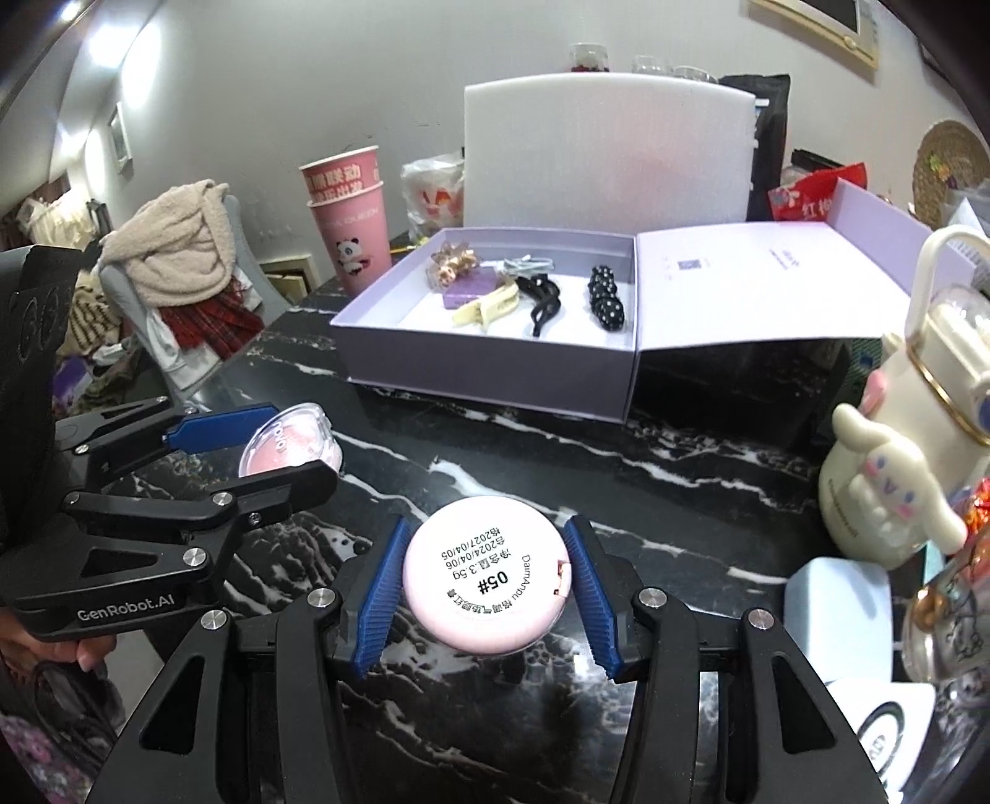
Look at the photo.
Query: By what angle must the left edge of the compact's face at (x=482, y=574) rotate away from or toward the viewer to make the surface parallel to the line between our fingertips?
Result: Turn it 6° toward the viewer
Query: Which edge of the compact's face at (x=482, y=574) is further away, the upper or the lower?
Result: Upper
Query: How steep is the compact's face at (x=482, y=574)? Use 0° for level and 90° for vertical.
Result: 7°
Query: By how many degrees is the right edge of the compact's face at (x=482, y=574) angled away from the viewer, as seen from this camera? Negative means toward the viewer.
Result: -7
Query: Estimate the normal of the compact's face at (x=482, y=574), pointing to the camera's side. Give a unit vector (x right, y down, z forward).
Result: (-0.09, -0.65, -0.75)
